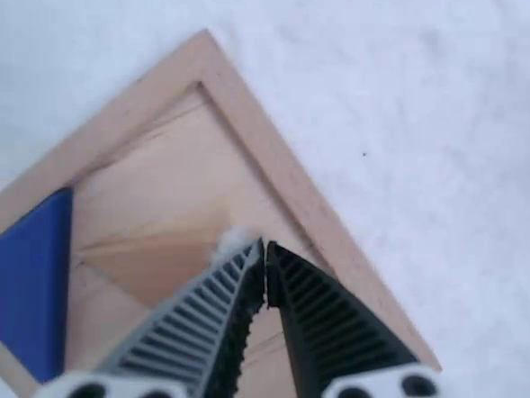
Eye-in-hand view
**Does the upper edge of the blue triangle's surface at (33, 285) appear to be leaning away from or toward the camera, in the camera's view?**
toward

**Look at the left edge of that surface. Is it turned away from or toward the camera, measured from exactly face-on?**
away

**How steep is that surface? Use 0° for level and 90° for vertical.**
1°

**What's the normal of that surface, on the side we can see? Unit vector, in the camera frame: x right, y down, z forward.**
(-0.07, 0.22, -0.97)

